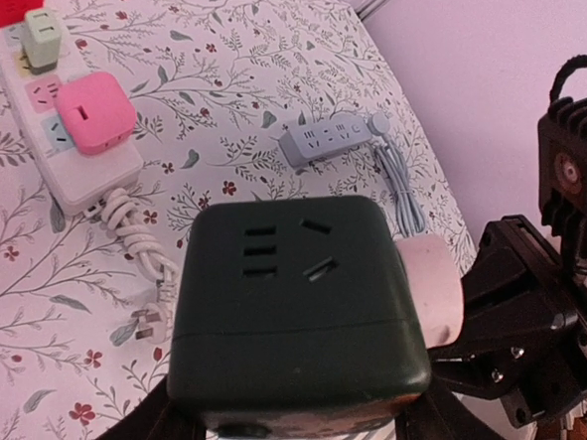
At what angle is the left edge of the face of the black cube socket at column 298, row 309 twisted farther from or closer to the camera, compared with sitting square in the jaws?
1° farther.
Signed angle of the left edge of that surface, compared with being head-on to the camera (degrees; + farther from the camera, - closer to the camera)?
1
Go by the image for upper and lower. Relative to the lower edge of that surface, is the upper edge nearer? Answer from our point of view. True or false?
False.
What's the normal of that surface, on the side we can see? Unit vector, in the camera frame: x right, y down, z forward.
(-0.03, -0.68, -0.73)
